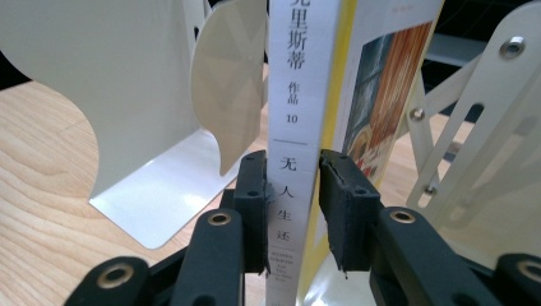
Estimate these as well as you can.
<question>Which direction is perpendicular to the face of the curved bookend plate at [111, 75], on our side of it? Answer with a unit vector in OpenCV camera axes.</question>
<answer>x=0.84, y=0.38, z=-0.40</answer>
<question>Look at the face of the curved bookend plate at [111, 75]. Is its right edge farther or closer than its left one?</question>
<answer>farther</answer>
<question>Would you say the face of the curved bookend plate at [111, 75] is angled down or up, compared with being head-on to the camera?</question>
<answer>down</answer>
